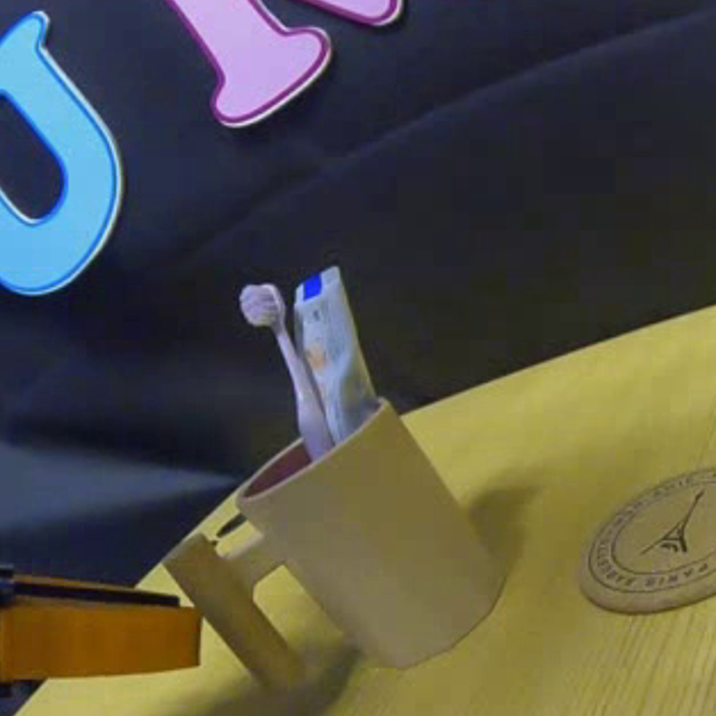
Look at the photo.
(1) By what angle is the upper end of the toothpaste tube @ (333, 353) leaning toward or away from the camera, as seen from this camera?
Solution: away by 4 degrees
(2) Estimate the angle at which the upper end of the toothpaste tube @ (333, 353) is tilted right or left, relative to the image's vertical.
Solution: left by 17 degrees
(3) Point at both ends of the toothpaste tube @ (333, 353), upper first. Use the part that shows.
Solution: (310, 272) and (358, 434)
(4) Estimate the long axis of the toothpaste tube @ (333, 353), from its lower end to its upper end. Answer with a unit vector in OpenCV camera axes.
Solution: (-0.27, -0.96, 0.05)
